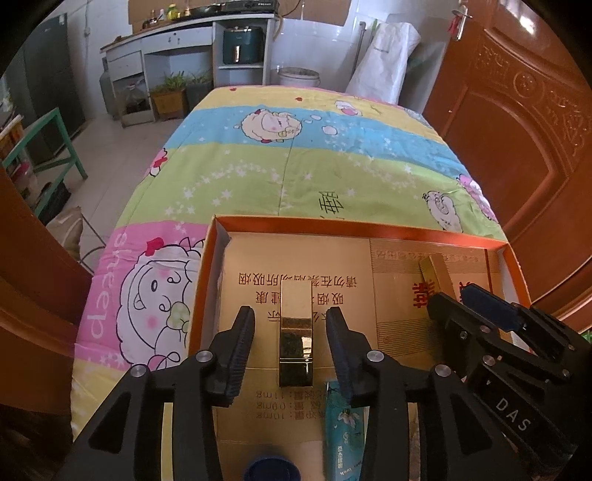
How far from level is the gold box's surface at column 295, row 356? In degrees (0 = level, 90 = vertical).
10 deg.
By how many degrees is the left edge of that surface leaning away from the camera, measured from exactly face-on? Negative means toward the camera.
-2
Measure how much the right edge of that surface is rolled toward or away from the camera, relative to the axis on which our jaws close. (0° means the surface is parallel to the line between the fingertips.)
1 deg away.
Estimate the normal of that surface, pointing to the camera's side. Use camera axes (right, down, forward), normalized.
x=0.04, y=-0.44, z=-0.90
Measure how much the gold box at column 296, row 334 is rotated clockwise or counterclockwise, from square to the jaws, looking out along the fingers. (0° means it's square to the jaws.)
1 deg clockwise.
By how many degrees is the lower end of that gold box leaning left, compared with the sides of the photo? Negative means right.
0
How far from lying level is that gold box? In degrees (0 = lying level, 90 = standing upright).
5 deg.
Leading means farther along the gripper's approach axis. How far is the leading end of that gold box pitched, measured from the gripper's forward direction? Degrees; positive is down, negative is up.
-48
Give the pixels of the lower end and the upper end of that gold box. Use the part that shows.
column 295, row 387 and column 296, row 279
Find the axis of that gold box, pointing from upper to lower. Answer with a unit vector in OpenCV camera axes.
x=0.00, y=0.87, z=-0.50
